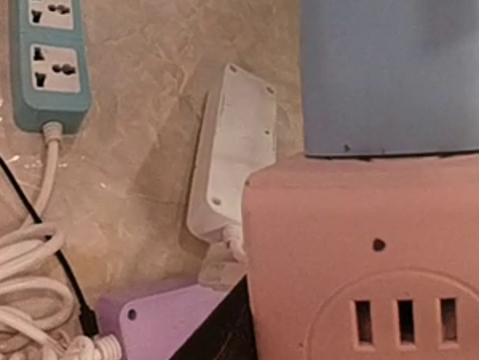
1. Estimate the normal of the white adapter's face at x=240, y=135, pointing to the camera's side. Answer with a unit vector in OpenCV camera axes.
x=0.48, y=-0.44, z=-0.75
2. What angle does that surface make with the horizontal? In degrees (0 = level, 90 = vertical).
2 degrees.
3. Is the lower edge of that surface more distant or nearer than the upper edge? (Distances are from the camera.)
Nearer.
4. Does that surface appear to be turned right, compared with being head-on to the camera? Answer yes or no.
Yes.
